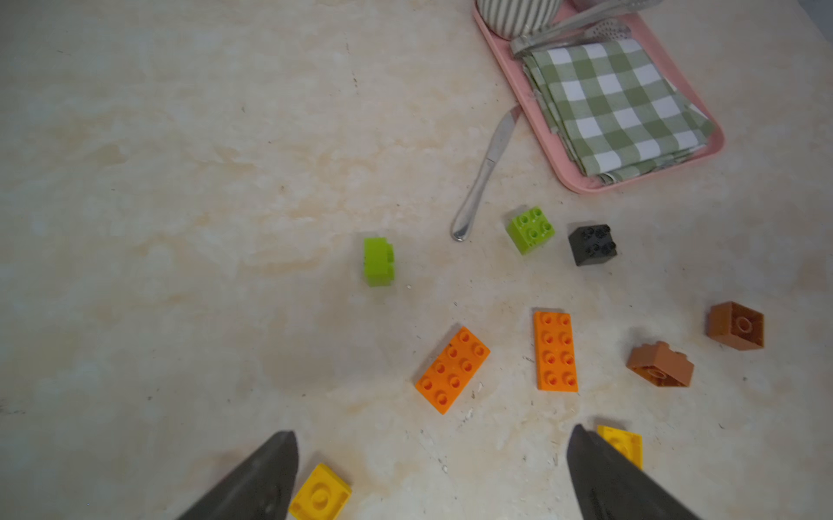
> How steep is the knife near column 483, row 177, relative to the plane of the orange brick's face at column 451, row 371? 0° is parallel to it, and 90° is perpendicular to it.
0°.
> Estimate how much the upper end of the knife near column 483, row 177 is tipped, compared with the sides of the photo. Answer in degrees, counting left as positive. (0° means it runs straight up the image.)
-24
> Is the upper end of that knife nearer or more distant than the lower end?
More distant.
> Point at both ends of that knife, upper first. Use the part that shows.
column 516, row 104 and column 455, row 240
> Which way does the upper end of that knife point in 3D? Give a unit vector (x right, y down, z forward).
x=0.43, y=-0.83, z=0.35
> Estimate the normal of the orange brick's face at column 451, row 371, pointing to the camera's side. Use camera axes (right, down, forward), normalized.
x=0.03, y=-0.37, z=-0.93
